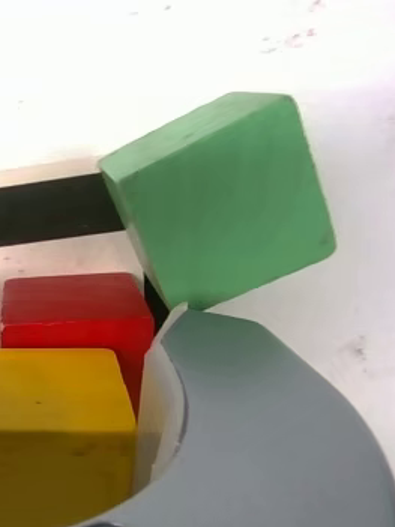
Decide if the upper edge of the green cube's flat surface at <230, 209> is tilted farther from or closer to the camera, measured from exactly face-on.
closer
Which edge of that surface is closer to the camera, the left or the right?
left
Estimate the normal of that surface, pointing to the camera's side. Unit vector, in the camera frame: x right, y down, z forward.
(0.24, 0.27, -0.93)
